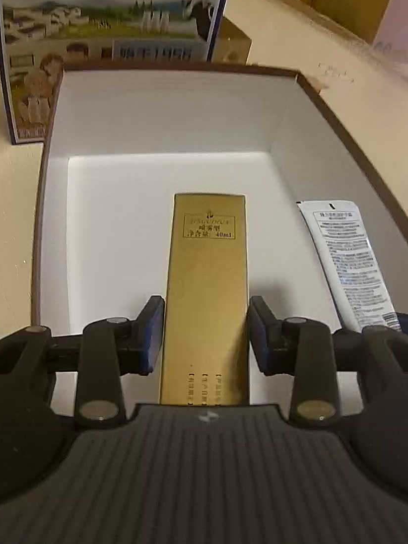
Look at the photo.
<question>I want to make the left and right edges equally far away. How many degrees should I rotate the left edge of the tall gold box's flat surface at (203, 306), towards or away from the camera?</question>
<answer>turn it 1 degree away from the camera</answer>
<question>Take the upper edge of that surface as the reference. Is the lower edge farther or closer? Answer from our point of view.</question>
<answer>closer</answer>
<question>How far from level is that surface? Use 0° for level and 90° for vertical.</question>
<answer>11 degrees</answer>
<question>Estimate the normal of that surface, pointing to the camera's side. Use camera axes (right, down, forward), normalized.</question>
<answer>x=0.02, y=-0.41, z=-0.91</answer>
